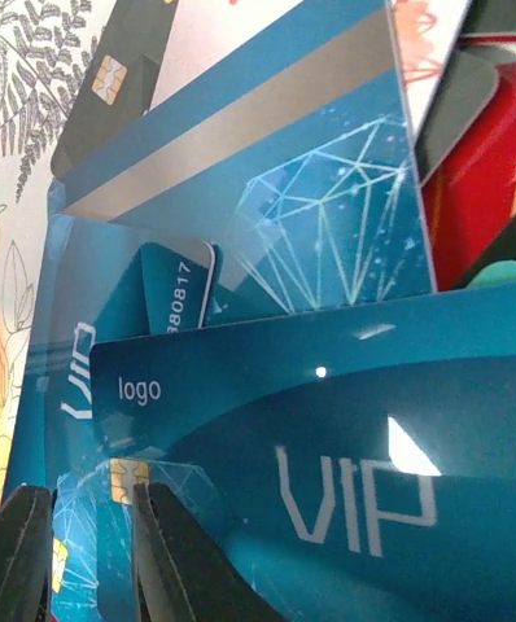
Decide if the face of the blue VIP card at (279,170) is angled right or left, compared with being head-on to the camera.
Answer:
Left
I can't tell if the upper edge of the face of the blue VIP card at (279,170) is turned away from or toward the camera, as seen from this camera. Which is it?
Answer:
Away from the camera
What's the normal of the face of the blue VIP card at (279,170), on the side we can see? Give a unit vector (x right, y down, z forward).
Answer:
x=-0.60, y=-0.12, z=-0.79
